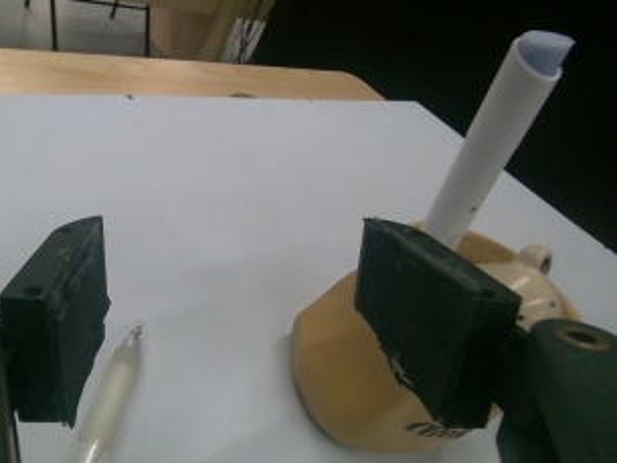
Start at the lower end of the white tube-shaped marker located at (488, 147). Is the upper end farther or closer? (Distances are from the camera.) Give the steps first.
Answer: Ends: upper (555, 33); lower (434, 240)
Axis, lower to upper (right, down, forward): x=0.22, y=-0.74, z=-0.64
Result: Closer
